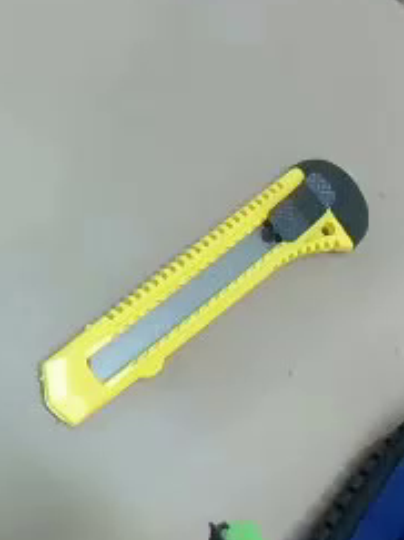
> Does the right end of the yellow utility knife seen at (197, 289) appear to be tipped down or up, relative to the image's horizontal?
up
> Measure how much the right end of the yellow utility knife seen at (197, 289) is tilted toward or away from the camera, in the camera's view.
26° away
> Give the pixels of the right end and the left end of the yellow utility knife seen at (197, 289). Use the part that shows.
(347, 172) and (45, 402)
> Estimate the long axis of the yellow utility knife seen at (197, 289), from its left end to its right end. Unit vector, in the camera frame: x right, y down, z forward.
[0.72, -0.54, 0.43]
